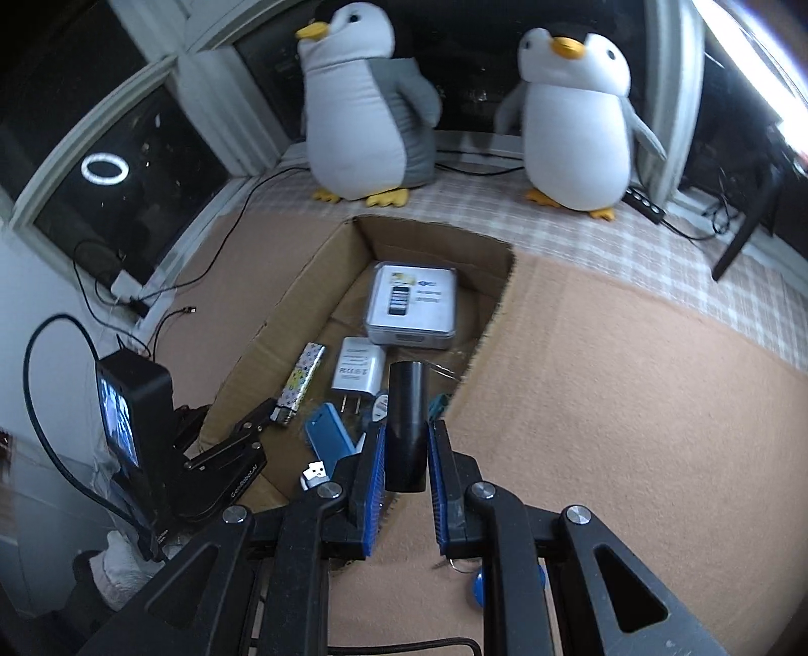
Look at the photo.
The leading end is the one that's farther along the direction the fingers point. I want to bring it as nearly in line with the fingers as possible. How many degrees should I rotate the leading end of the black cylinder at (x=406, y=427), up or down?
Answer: Turn it down by 65 degrees
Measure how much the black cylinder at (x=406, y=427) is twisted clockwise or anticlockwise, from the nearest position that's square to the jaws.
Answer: 0 degrees
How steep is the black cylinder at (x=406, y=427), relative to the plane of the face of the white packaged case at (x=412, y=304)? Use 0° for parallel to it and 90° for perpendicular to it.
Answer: 18 degrees
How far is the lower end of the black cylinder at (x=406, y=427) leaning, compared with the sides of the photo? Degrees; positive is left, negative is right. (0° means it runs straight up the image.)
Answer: 0
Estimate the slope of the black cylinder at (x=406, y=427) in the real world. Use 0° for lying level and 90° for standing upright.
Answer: 15 degrees
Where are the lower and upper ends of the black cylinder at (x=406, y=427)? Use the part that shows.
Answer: (x=406, y=492) and (x=406, y=361)
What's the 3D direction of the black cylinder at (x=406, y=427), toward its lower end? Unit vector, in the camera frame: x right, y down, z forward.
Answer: x=-0.01, y=0.97, z=-0.25
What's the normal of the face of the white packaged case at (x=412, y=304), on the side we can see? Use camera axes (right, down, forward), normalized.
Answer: x=-0.03, y=-0.54, z=-0.84
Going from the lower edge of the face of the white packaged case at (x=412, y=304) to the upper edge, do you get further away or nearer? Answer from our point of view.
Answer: Further away
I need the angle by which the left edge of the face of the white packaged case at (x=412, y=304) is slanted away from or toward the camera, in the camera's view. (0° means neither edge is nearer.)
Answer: Away from the camera by 1 degree
